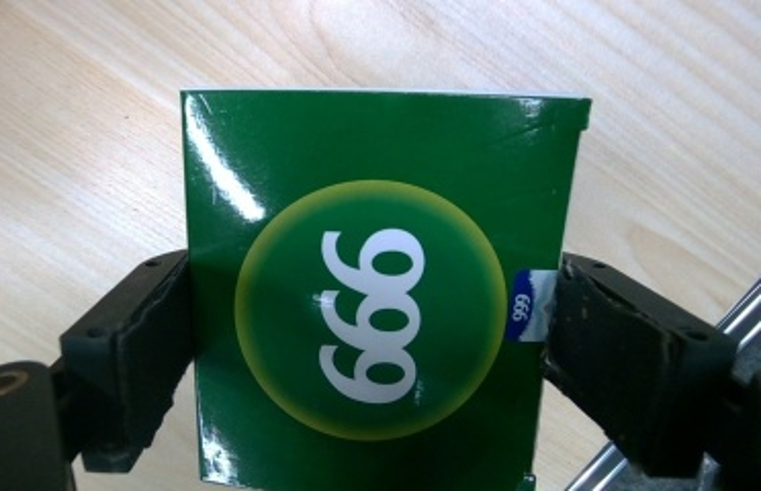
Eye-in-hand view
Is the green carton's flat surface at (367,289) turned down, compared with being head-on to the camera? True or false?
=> True.
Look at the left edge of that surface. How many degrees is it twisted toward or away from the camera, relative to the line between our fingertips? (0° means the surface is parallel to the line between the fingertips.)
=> Away from the camera by 6°.
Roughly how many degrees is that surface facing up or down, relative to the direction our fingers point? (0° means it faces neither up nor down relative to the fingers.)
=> Up by 5°.
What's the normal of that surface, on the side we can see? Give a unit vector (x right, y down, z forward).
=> x=0.02, y=0.21, z=-0.98
